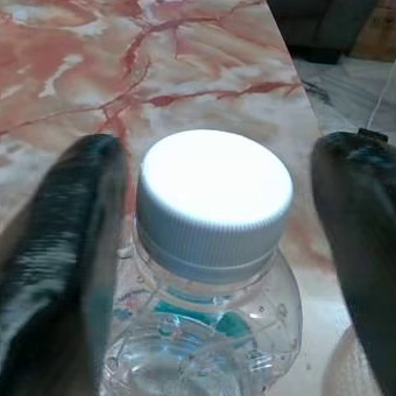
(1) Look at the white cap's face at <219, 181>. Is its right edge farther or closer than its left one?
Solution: Farther
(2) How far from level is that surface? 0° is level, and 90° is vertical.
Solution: 3°
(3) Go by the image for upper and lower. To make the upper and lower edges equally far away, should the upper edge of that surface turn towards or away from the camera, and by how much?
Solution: Turn it towards the camera by 47°
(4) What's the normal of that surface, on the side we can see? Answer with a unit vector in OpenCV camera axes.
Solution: [0.15, -0.70, -0.70]
